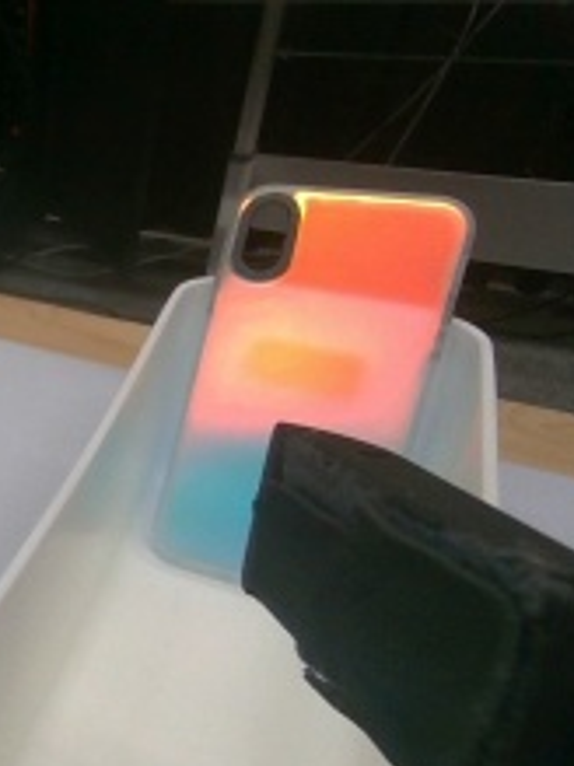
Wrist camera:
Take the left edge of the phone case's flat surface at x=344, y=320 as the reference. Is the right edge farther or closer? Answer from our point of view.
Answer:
farther
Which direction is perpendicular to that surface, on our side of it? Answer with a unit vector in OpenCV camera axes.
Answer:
(0.11, 0.14, -0.98)
